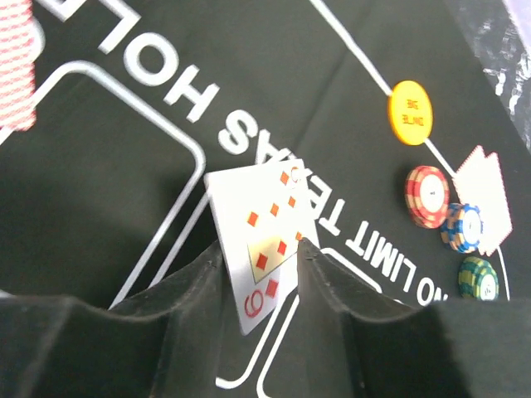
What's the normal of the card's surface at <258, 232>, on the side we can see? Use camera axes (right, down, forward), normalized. [0.81, -0.09, -0.58]
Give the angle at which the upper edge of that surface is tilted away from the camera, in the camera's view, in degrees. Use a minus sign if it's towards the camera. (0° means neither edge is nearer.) 3
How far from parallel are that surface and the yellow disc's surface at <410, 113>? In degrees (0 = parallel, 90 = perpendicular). 24 degrees.
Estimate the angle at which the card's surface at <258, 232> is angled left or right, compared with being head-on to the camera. Right by 53 degrees.
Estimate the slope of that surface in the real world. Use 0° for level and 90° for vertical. 22 degrees.
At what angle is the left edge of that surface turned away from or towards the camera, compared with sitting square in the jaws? Towards by 54 degrees.
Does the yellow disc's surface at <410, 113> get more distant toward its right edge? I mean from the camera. Yep.
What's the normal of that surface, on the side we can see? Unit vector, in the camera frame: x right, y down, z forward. [0.50, -0.04, -0.86]
